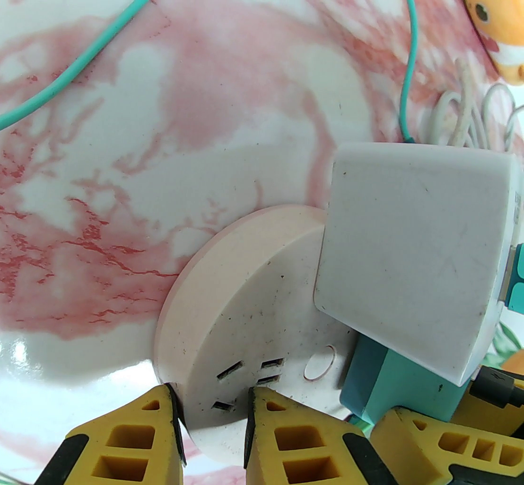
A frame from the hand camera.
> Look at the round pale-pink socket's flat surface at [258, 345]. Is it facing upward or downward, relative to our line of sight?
Down
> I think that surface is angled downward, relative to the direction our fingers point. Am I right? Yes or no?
No
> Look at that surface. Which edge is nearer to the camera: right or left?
Left
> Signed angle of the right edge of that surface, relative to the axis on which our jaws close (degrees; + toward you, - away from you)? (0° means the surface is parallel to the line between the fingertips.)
-21
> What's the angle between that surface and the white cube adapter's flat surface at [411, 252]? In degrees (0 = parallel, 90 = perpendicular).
84 degrees
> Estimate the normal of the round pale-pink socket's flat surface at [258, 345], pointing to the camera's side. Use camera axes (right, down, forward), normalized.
[0.53, 0.24, -0.81]
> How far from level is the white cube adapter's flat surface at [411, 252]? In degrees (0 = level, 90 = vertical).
85 degrees
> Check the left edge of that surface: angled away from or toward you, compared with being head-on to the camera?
Away
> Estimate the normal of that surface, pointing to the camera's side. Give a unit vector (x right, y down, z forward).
[-0.78, 0.05, -0.62]
